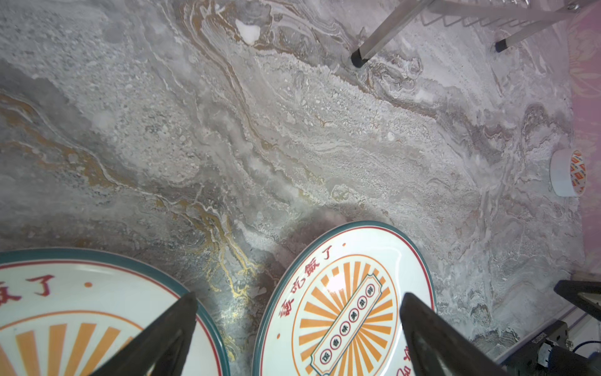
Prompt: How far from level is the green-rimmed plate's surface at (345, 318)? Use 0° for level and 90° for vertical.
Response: 1°

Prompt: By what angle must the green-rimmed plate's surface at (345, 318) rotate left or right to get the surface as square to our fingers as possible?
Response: turn it left by 27°

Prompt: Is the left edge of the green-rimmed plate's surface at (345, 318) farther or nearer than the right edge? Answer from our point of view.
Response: nearer

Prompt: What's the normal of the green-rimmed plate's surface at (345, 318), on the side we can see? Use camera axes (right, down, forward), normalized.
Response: [0.43, -0.02, -0.90]

